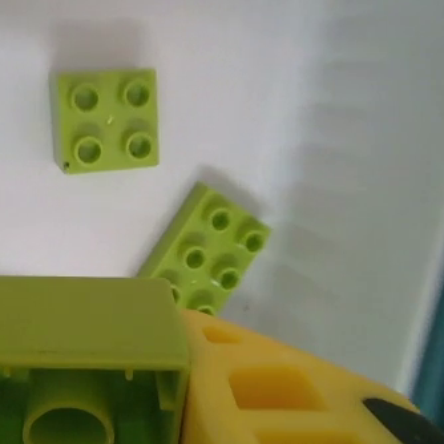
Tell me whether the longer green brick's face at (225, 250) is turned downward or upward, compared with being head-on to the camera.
downward
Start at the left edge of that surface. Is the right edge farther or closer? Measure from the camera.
farther
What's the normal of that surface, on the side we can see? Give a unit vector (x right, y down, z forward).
x=0.47, y=0.25, z=-0.85
